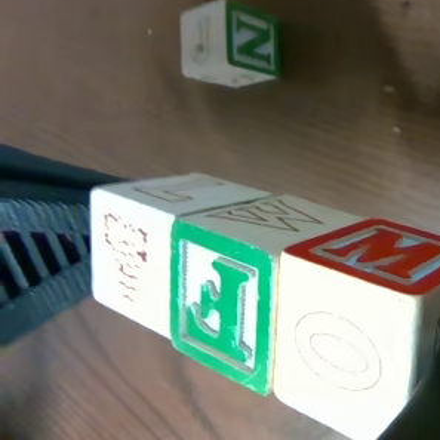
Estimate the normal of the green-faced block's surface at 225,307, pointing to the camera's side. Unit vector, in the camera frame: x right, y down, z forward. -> [-0.77, 0.16, -0.62]
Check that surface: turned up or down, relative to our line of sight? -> Down.
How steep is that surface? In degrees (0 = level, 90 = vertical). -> 6 degrees.
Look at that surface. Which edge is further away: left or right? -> Left.
